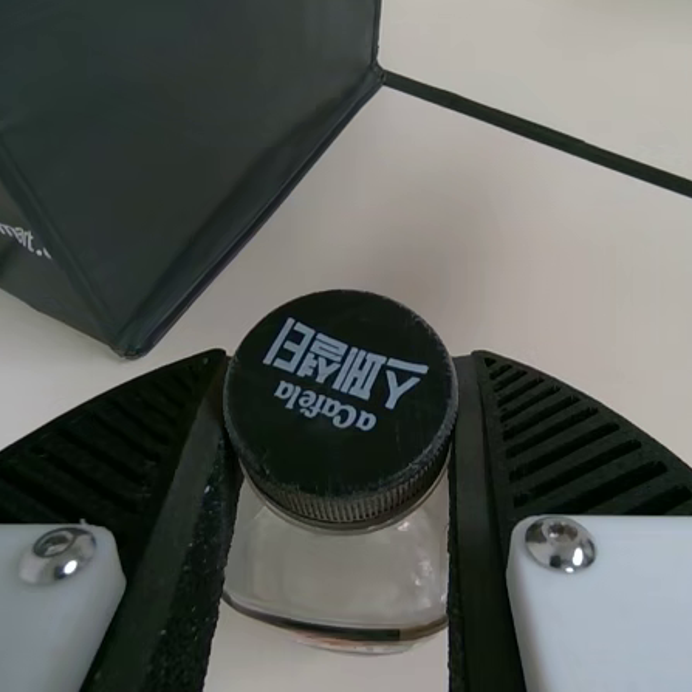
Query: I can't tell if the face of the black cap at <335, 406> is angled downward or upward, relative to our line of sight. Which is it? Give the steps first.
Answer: Normal (right, down, forward): (-0.05, -0.52, -0.85)
Result: Up
